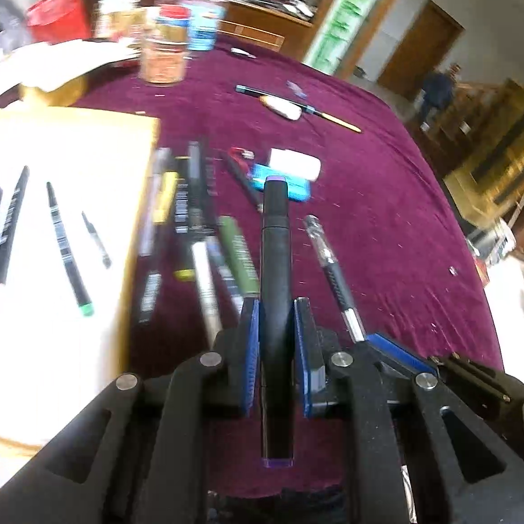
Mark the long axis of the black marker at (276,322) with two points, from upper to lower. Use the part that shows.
(274,177) and (278,464)
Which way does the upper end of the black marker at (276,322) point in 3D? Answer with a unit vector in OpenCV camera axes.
[0.01, -0.93, 0.36]
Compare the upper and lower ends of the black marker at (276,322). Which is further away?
upper
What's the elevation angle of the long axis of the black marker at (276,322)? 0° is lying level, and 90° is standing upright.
12 degrees
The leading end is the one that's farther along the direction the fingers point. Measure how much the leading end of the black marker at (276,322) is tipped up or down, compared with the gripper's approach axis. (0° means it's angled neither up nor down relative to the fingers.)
48 degrees up
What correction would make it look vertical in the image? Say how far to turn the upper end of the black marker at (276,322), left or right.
turn it 1 degree right
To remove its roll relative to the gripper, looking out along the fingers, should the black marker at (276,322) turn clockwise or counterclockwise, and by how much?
turn it 1 degree clockwise
